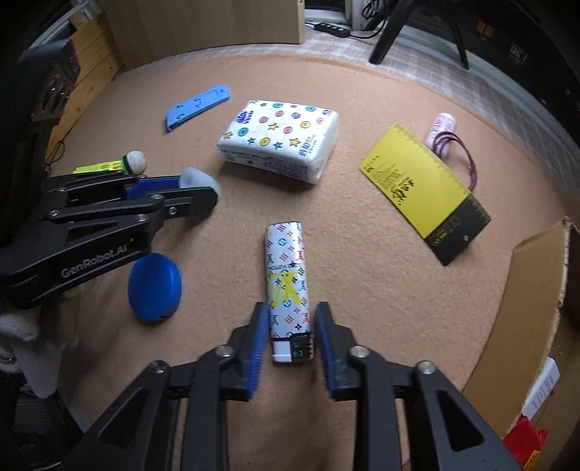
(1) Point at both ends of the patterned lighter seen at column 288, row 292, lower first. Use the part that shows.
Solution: column 294, row 362 and column 281, row 222
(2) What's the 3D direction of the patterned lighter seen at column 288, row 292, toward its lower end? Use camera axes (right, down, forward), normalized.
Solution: (0.09, 0.95, -0.31)
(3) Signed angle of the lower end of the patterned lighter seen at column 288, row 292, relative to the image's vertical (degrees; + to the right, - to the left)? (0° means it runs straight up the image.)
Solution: 5
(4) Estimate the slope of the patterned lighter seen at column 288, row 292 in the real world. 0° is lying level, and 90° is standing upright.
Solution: 1°
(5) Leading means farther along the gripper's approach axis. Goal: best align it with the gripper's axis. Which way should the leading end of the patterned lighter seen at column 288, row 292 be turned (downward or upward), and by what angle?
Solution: turn it 61° down
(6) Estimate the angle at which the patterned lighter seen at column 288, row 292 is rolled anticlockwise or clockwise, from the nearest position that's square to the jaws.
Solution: 6° anticlockwise
